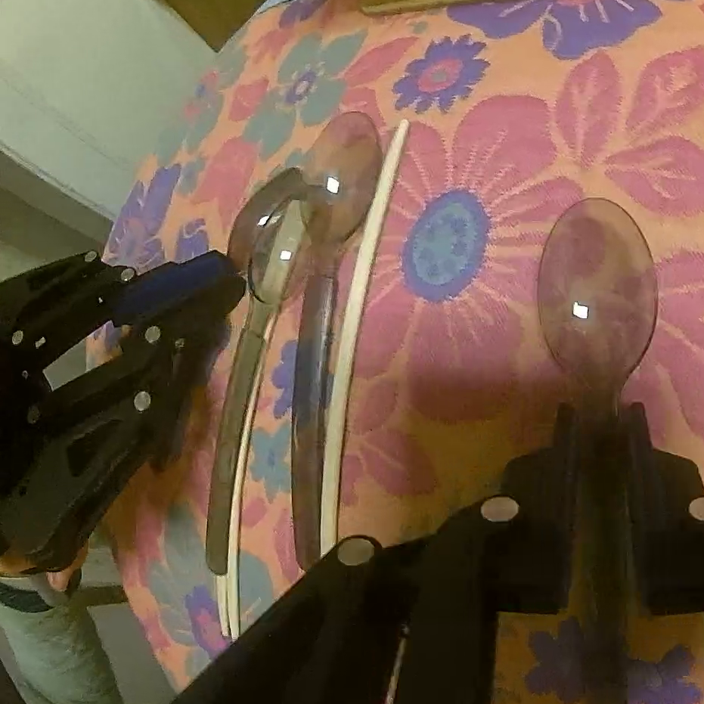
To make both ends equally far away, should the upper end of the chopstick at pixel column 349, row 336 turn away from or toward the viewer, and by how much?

Turn it 5° toward the viewer.

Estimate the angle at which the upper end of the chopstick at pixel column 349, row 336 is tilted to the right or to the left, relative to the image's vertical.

10° to the right.

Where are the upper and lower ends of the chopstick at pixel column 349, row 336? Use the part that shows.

column 406, row 120 and column 329, row 557

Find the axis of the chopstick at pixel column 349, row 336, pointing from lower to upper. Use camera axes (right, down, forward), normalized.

[0.18, -0.98, 0.04]

